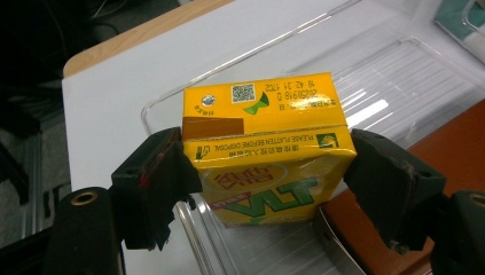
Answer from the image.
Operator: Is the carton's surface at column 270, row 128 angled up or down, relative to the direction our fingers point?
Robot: up
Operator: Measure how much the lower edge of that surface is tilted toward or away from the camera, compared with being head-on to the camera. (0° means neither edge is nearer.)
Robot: toward by 26°
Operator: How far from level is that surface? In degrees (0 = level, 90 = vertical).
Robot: 8°
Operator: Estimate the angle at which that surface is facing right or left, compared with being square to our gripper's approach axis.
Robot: left by 6°
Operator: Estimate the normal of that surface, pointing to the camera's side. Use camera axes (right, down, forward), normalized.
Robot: (-0.08, -0.41, -0.91)
